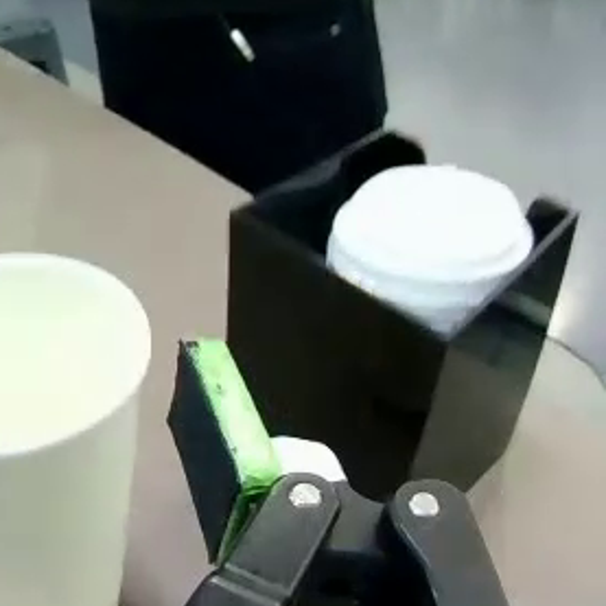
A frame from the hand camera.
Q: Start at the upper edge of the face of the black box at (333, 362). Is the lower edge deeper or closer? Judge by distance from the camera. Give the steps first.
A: Normal (right, down, forward): [-0.67, 0.42, -0.61]
Result: deeper
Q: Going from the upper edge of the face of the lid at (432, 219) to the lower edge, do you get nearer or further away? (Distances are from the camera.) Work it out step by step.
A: Normal (right, down, forward): [0.03, -0.81, -0.59]
Result: nearer
